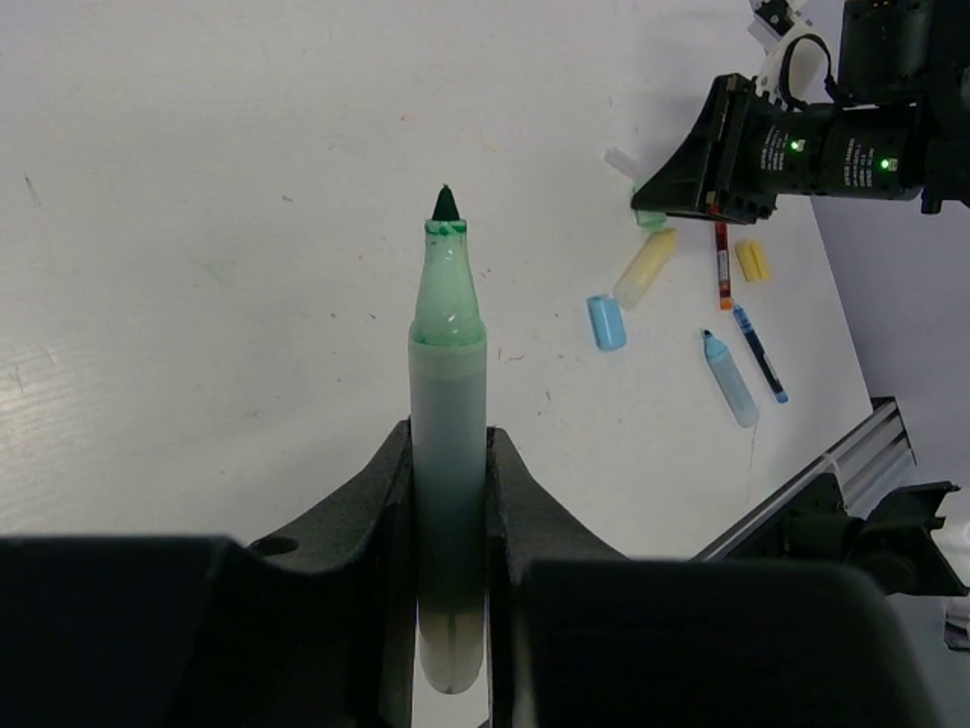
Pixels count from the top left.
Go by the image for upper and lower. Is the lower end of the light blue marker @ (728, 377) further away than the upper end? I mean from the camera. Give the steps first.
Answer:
Ends: lower (752, 426); upper (705, 330)
Axis, upper to lower (right, down, forward): [0.50, 0.84, 0.20]
Result: Yes.
